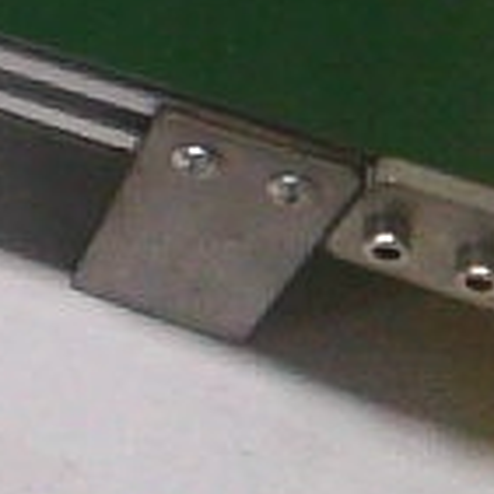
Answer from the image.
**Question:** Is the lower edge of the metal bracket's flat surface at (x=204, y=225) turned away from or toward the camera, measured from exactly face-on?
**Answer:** Away.

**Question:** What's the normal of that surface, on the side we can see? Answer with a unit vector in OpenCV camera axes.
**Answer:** [-0.16, 0.84, -0.52]

